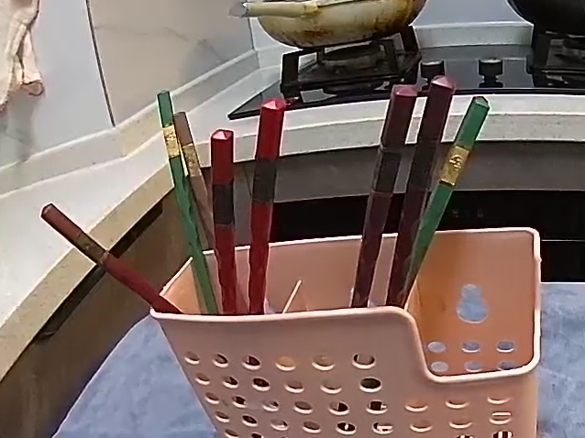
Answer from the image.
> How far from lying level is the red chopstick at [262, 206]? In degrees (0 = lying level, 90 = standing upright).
68°
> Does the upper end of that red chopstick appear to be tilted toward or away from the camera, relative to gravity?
toward
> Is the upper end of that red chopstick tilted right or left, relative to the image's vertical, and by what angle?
5° right
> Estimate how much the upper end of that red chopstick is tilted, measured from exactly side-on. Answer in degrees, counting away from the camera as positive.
-36
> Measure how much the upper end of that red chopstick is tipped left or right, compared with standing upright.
17° right
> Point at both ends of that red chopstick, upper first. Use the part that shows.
[274, 99] and [255, 313]
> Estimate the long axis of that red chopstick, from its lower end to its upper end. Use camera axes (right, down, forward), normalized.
x=0.08, y=-0.81, z=-0.58
